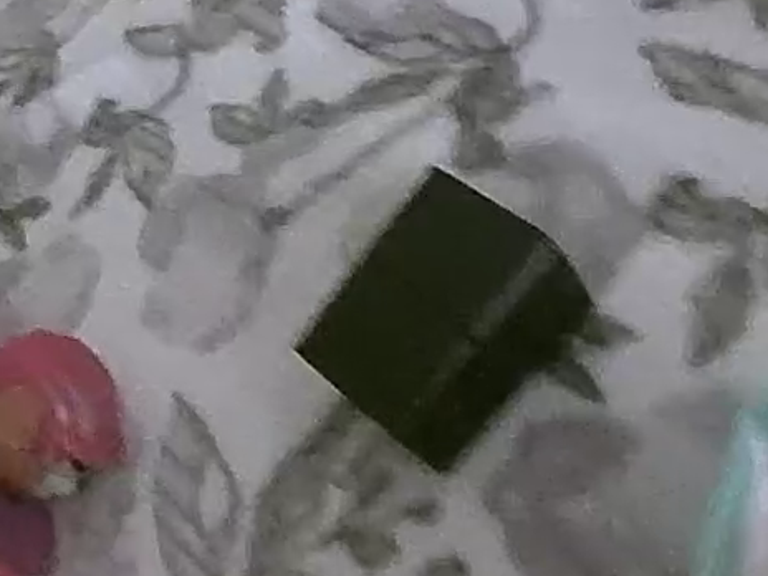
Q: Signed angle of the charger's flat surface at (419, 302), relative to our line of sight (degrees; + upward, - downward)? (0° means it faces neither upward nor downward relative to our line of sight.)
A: 30
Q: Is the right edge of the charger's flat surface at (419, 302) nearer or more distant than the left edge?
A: nearer
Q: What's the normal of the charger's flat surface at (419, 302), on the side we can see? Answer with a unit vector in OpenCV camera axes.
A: [-0.49, -0.45, -0.75]
